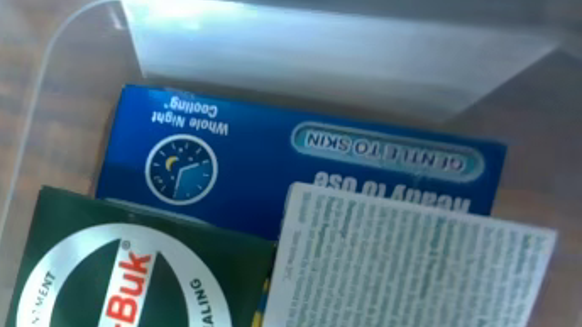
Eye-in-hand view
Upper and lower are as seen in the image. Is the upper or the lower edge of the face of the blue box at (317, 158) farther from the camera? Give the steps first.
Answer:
Normal (right, down, forward): [0.12, -0.26, -0.96]
Result: Upper
